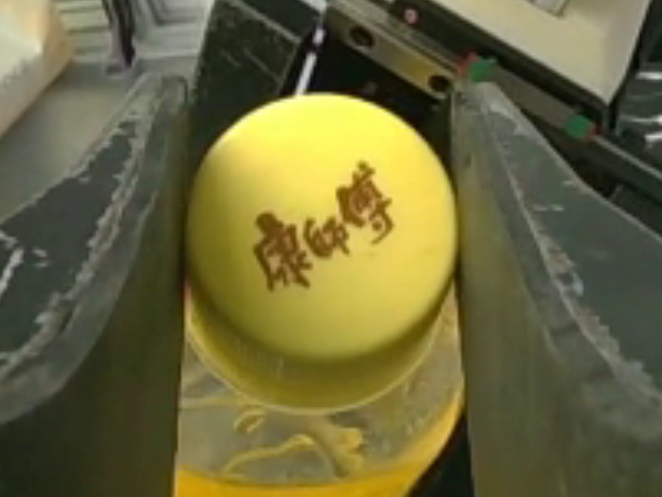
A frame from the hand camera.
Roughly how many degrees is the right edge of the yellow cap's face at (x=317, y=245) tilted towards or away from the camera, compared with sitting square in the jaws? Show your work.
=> Normal (right, down, forward): [0.05, -0.22, -0.98]
Line between the fingertips: [1.00, -0.01, -0.02]
Result: away by 4°
